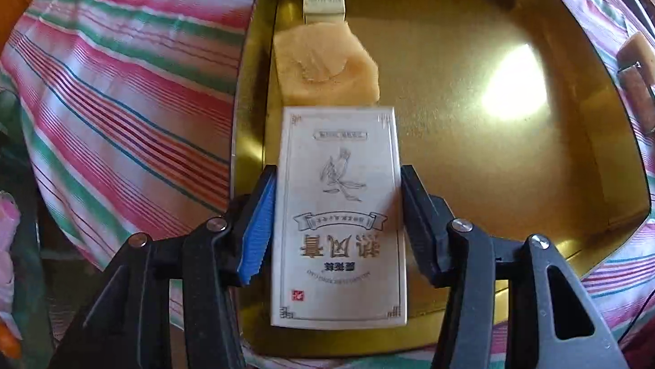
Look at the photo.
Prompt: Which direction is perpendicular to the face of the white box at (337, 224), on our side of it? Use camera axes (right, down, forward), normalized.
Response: (-0.05, -0.20, -0.98)

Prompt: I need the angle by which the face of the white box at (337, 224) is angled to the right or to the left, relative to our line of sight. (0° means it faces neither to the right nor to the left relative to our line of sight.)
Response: Left by 1°.

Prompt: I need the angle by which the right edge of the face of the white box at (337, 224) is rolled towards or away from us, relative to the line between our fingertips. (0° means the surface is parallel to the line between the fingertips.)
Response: Towards by 2°.

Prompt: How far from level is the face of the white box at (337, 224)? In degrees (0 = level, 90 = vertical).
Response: 3°.

